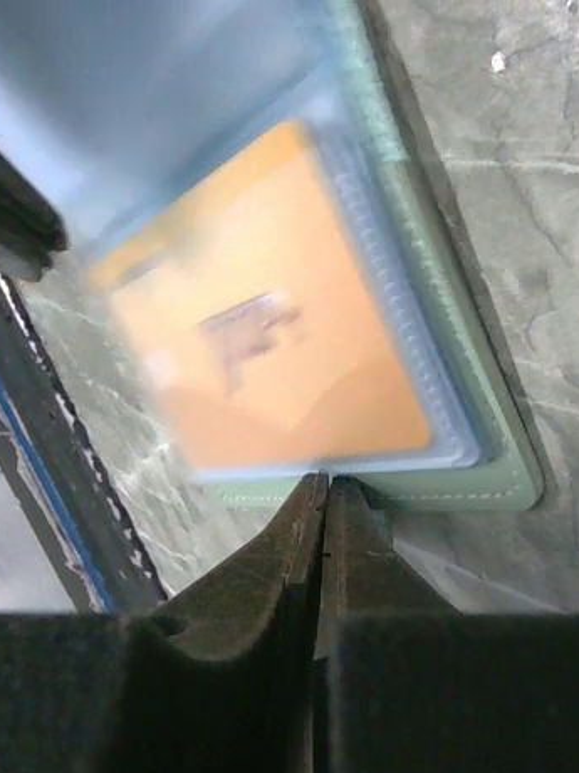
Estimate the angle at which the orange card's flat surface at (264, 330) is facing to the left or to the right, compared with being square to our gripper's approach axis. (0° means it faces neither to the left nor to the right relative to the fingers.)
Left by 42°.
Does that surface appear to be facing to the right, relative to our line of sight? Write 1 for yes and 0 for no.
0
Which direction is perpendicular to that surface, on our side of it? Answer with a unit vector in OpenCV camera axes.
x=-0.71, y=0.39, z=-0.59
